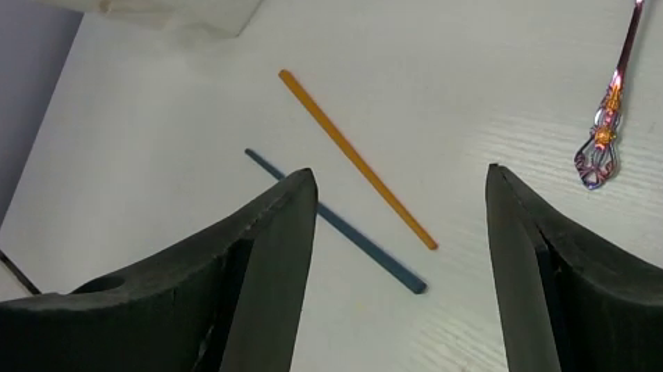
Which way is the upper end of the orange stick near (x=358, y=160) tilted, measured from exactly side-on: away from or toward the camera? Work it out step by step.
Ends: upper (x=281, y=71); lower (x=435, y=249)
Axis, lower to upper (right, down, forward): (-0.51, -0.65, 0.57)
Result: Away from the camera
